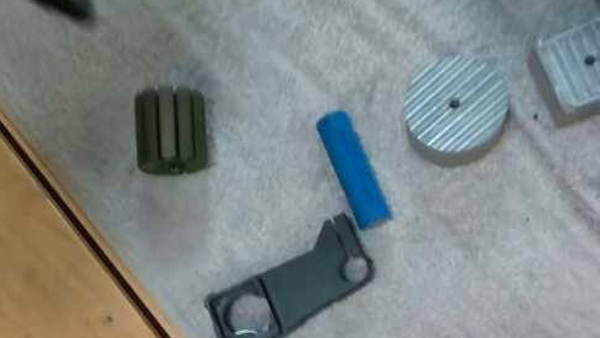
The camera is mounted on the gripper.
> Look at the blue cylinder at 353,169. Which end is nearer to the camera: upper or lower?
lower
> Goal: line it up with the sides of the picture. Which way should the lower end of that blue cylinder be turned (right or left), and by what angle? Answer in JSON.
{"turn": "left", "degrees": 24}
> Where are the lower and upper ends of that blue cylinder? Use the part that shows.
377,224 and 329,114
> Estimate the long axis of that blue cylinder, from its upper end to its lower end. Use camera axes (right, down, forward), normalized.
[0.37, 0.88, -0.30]
